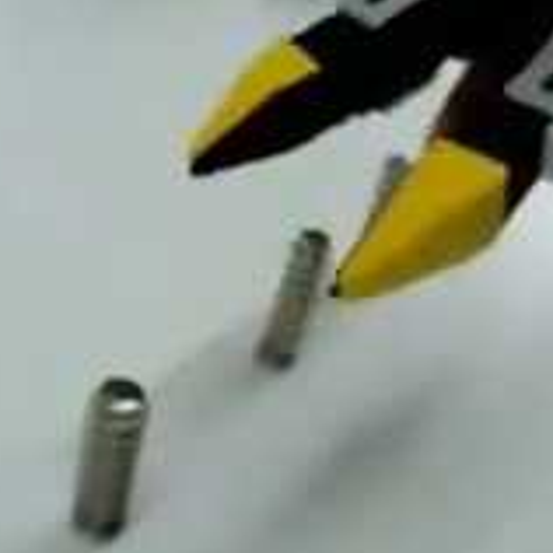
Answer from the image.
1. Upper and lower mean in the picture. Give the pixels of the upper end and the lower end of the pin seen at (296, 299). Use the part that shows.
(319, 231) and (272, 367)
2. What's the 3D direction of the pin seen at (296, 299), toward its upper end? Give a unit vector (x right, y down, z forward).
x=0.24, y=-0.78, z=-0.57
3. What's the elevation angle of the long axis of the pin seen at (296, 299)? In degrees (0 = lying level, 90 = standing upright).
88 deg.
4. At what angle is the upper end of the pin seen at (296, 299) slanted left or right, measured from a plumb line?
Right by 2 deg.
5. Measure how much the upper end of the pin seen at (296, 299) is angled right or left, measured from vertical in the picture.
Right by 19 deg.
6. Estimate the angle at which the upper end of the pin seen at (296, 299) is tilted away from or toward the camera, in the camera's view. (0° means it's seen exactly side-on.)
Toward the camera by 36 deg.
